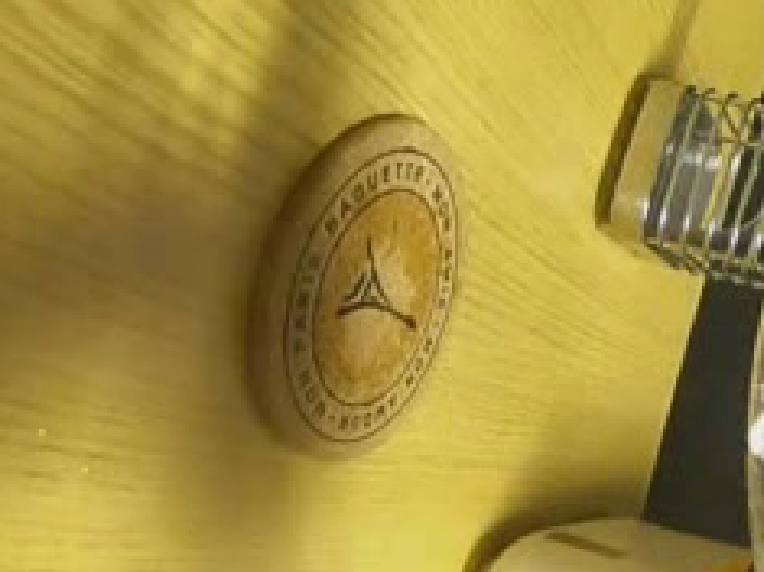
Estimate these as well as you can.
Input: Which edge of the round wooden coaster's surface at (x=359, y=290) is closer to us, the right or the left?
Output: Left
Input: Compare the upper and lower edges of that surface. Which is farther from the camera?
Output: Lower
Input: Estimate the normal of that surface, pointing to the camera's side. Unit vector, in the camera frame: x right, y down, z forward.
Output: (0.82, 0.16, -0.55)
